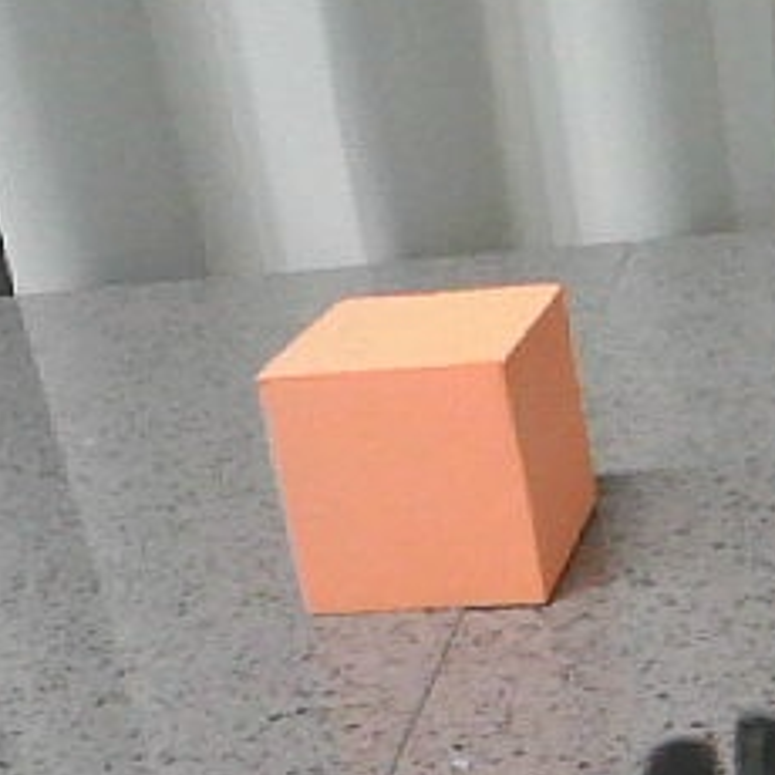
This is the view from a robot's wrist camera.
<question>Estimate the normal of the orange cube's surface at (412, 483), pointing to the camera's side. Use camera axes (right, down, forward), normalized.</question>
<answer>[-0.29, 0.34, -0.89]</answer>
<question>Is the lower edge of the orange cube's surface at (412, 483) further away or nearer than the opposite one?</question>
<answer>further away</answer>
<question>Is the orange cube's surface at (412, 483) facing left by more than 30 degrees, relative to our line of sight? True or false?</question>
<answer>false</answer>
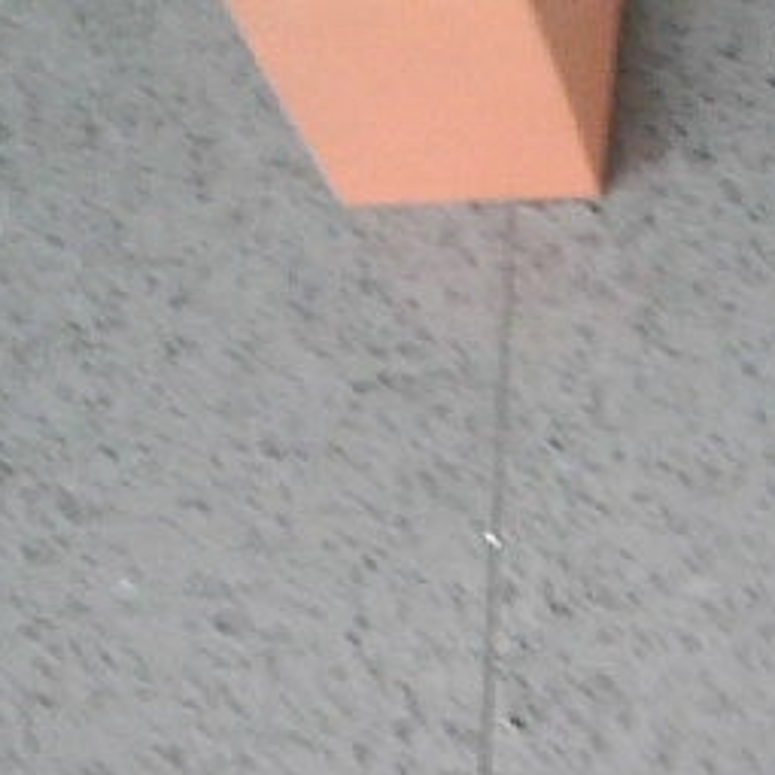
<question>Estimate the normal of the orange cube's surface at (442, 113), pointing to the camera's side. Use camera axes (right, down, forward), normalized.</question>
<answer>[-0.15, 0.86, -0.49]</answer>
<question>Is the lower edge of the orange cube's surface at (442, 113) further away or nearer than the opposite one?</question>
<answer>further away</answer>
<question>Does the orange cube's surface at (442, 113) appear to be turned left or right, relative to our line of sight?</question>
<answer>left</answer>
